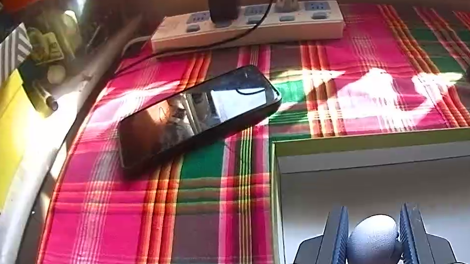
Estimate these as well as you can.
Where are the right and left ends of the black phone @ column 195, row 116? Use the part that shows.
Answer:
column 277, row 84 and column 116, row 152
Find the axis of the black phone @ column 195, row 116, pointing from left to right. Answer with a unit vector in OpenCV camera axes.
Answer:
x=0.92, y=-0.38, z=0.12
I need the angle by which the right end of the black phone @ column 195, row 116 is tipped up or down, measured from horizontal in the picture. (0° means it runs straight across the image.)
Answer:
23° up
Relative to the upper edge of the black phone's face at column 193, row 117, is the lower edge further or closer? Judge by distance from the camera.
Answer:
closer
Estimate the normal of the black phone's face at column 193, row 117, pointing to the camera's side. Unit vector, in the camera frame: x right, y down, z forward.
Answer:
x=-0.20, y=-0.70, z=-0.69
